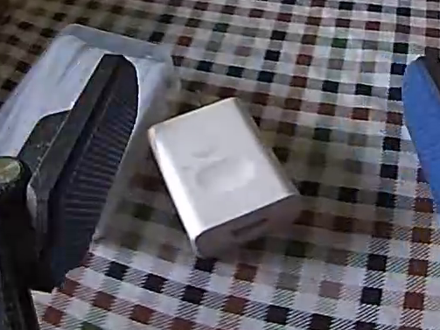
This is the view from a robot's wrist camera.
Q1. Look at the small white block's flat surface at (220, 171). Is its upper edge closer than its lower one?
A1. nope

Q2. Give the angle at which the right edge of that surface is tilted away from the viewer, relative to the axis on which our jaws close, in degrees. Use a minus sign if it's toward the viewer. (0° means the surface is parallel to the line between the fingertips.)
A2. -5

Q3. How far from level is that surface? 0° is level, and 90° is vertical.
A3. 2 degrees

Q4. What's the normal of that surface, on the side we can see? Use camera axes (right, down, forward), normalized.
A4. (-0.14, -0.53, -0.84)

